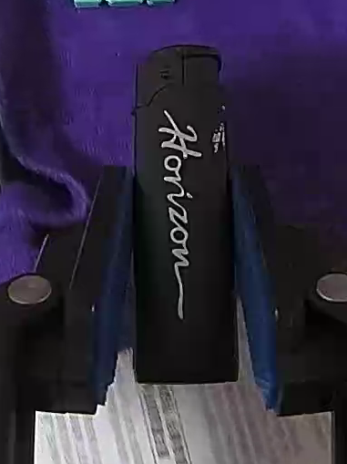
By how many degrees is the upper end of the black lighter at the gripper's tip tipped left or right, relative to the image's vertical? 1° left.
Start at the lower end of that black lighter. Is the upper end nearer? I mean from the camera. No.
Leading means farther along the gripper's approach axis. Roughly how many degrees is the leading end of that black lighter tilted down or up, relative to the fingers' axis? 41° up.
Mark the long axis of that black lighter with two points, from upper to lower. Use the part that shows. (177, 46) and (185, 383)
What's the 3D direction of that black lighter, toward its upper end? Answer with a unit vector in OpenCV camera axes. x=-0.02, y=-0.97, z=0.24
